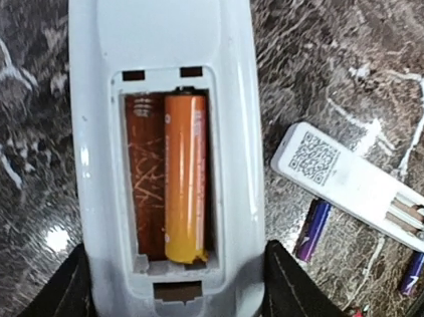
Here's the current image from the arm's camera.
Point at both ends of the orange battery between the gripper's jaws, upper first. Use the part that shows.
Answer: <187, 94> and <181, 263>
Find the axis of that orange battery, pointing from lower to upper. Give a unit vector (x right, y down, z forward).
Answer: (0.03, -0.99, -0.14)
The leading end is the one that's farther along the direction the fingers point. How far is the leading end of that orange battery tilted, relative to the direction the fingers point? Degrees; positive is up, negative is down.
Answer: 61
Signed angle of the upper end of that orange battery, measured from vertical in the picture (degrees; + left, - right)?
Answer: -2
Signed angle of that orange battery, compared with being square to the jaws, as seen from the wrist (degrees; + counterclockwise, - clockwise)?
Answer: -3
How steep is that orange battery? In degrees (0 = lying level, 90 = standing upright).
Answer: 8 degrees.
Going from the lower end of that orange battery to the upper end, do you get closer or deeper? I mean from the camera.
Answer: Closer.
